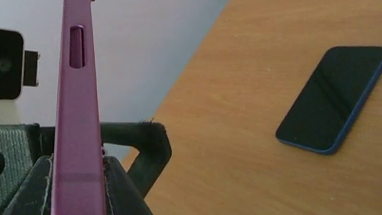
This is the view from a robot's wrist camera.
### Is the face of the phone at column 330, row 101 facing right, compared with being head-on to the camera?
No

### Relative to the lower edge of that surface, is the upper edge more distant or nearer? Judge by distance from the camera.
More distant

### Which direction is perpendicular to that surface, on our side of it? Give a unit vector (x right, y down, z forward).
[-0.58, -0.59, -0.55]

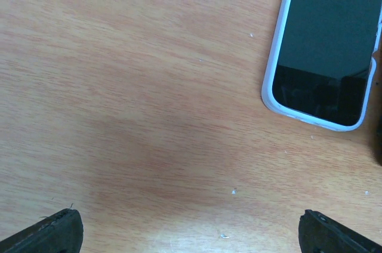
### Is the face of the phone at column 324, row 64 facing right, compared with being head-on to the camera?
Yes

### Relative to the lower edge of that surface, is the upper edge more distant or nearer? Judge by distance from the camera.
More distant

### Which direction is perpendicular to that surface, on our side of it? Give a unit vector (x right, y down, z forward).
[0.16, -0.14, -0.98]

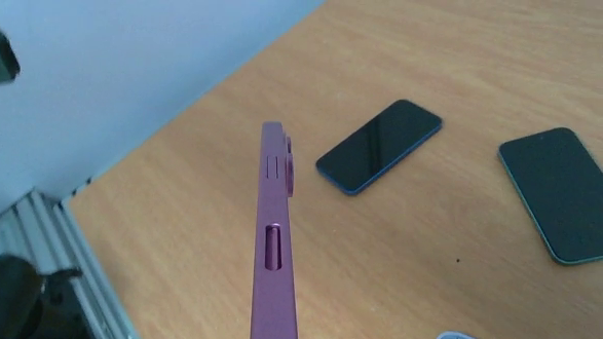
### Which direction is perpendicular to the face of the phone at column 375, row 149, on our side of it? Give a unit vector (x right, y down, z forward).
[-0.24, -0.65, -0.72]

